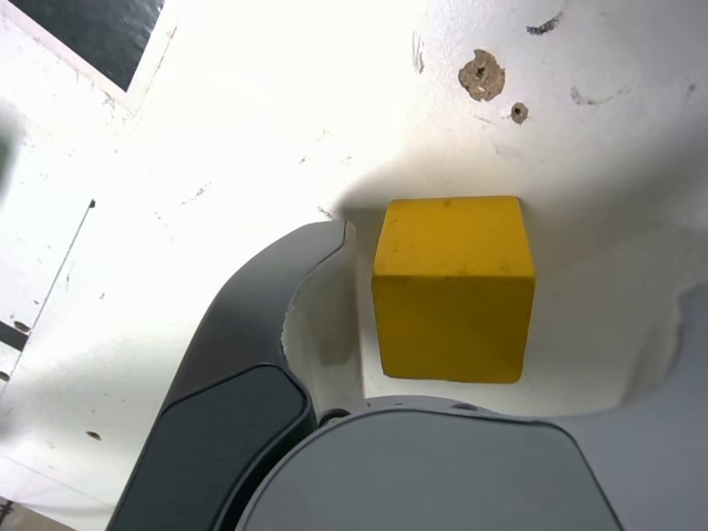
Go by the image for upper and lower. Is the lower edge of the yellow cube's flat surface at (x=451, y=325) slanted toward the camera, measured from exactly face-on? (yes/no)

no

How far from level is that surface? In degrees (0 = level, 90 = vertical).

6°

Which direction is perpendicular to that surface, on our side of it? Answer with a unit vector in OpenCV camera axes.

x=-0.21, y=0.51, z=-0.83

